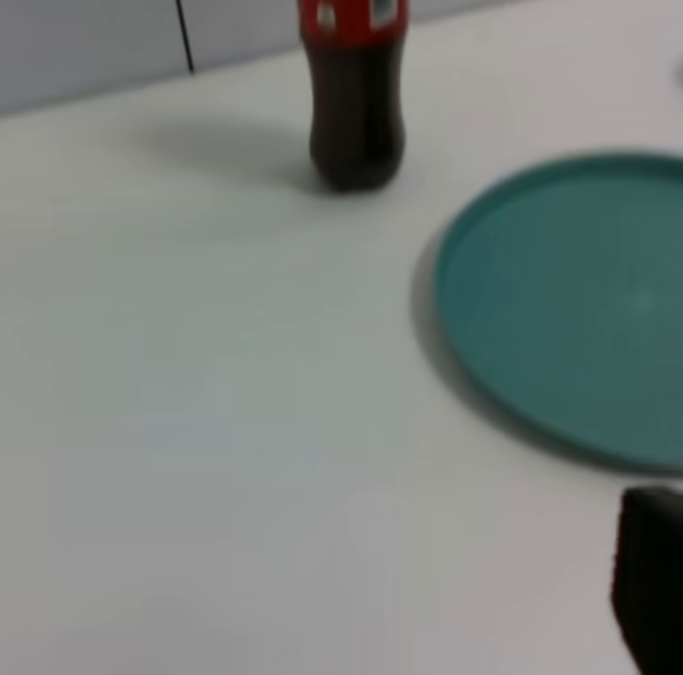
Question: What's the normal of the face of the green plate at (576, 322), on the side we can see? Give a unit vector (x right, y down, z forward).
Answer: (-0.03, -0.69, -0.72)

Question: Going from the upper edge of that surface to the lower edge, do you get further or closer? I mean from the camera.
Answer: Closer.

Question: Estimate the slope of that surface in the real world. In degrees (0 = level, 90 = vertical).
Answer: 1°.

